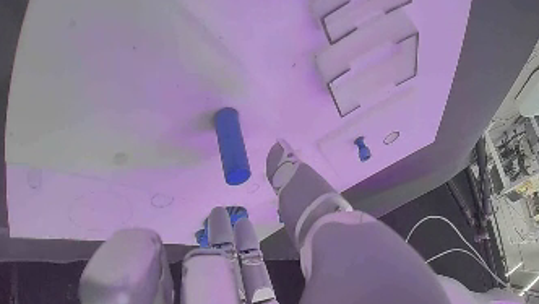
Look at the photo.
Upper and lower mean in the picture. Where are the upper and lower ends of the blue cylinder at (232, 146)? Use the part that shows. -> (224, 108) and (240, 184)
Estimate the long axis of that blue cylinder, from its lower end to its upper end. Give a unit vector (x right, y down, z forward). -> x=-0.29, y=-0.78, z=0.55
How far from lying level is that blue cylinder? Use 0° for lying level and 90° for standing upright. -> 88 degrees
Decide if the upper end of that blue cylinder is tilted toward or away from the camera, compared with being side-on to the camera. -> away from the camera
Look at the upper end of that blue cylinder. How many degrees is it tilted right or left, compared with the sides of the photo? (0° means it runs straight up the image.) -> left by 12 degrees
